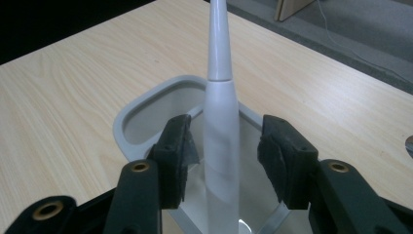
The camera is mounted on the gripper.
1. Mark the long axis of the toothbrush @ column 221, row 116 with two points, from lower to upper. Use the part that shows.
column 224, row 233 and column 218, row 0
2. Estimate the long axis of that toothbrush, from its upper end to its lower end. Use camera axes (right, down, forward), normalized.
(0.04, 0.99, 0.17)
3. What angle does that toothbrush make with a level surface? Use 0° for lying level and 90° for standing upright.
46 degrees
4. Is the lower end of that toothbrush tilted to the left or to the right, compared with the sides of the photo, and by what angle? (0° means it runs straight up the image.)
Right by 2 degrees
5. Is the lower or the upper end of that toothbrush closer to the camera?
Upper
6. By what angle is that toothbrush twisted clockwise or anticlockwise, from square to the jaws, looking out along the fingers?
Anticlockwise by 3 degrees
